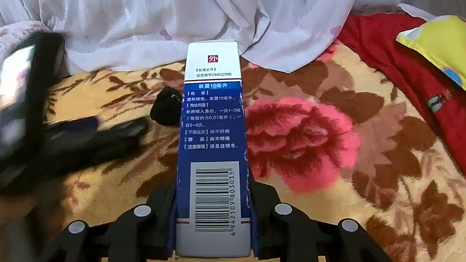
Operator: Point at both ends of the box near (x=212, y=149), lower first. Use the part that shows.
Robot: (x=215, y=257) and (x=210, y=40)
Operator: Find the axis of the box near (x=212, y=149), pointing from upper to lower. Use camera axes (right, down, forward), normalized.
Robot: x=0.06, y=0.90, z=-0.43
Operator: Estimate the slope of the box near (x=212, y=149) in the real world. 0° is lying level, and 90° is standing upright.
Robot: 19 degrees
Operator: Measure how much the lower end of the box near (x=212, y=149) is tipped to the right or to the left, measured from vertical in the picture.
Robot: Right by 1 degree
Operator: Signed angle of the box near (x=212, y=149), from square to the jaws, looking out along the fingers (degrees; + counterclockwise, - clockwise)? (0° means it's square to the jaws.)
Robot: 2
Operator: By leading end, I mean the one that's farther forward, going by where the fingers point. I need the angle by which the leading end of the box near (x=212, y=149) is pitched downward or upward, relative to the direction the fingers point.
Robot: Up by 46 degrees
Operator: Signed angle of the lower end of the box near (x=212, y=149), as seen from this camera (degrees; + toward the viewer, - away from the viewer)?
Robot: 27
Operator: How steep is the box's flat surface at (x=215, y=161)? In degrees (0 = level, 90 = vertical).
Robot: 20 degrees
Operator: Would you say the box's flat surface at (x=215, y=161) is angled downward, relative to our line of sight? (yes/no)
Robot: No
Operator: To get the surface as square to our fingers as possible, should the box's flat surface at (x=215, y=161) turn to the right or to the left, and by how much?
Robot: Turn it right by 7 degrees
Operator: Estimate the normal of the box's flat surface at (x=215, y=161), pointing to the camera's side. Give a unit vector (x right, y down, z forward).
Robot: x=-0.01, y=-0.43, z=-0.90
